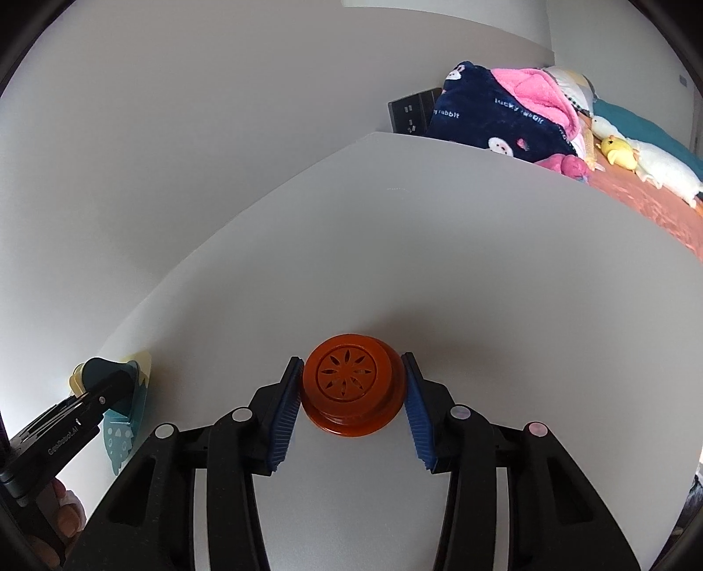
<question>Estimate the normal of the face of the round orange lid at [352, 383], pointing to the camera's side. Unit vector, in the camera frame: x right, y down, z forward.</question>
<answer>[-0.20, -0.66, -0.73]</answer>
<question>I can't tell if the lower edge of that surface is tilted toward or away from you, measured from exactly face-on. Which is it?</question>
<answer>Toward.</answer>
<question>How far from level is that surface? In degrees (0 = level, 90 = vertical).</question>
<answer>3°.</answer>
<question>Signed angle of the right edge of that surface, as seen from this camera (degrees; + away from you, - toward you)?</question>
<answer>-12</answer>
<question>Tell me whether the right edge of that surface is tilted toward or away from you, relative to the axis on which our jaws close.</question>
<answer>Toward.</answer>
